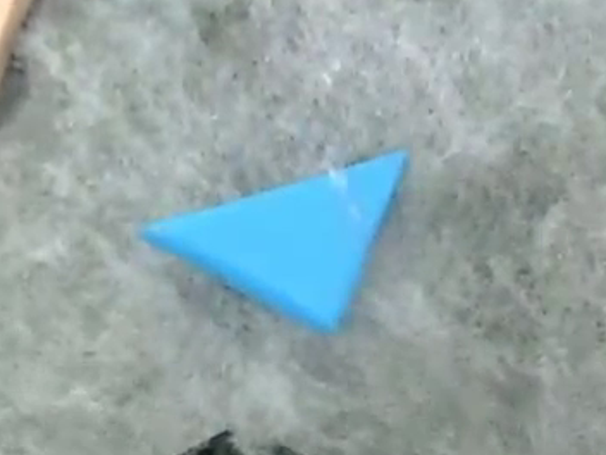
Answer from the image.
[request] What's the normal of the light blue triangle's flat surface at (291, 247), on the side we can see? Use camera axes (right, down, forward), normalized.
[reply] x=0.24, y=-0.23, z=-0.94
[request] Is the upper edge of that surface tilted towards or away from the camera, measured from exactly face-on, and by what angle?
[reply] away by 12°
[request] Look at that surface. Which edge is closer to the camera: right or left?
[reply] left
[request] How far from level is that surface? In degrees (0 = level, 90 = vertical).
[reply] 5°
